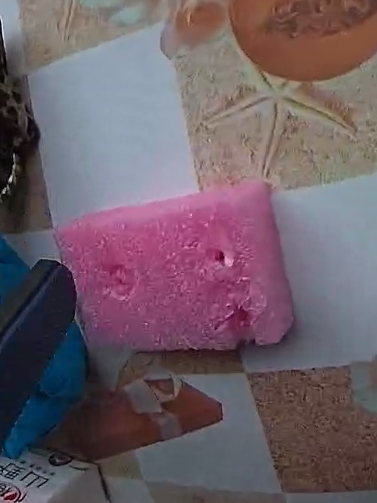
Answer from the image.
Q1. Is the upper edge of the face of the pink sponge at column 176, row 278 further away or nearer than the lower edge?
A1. Nearer.

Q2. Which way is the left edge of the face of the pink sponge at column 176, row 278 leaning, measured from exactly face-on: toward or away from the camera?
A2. Away.

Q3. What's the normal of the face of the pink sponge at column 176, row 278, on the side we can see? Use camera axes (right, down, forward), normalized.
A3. x=-0.41, y=0.34, z=-0.85

